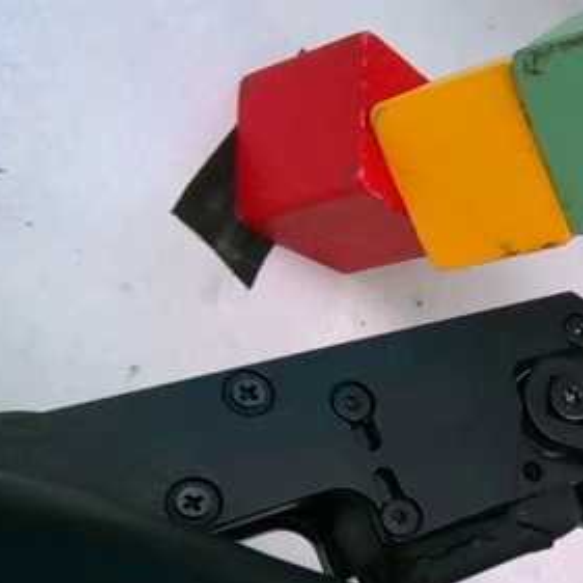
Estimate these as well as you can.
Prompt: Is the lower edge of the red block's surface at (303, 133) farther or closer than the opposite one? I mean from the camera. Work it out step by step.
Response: Normal (right, down, forward): [-0.74, -0.25, -0.63]
Result: closer

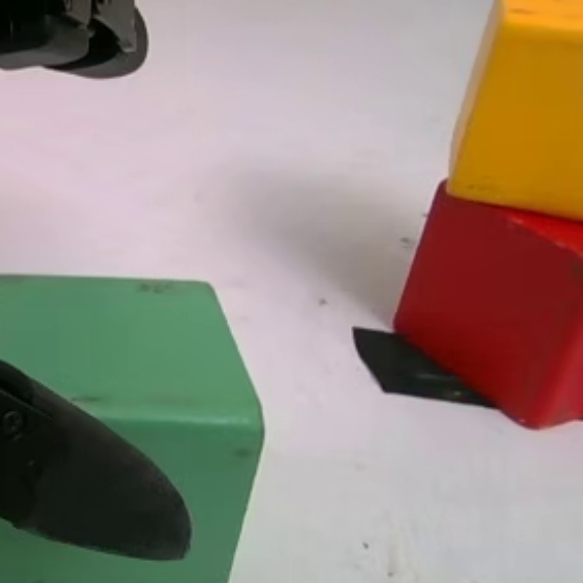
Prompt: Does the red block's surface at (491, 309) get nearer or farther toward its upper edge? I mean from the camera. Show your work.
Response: Normal (right, down, forward): [-0.74, 0.24, -0.63]
Result: nearer

